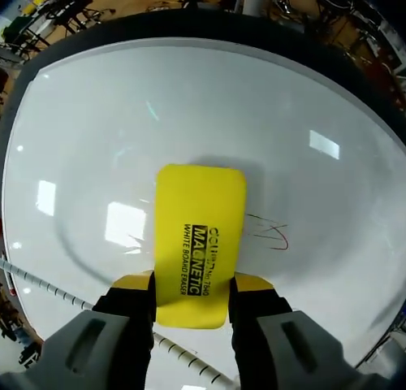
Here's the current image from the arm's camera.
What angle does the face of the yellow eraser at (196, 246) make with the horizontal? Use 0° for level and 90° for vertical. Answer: 6°
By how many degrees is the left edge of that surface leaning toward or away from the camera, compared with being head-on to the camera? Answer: 0°
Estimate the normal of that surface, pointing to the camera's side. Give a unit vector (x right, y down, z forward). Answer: (0.04, -0.02, -1.00)
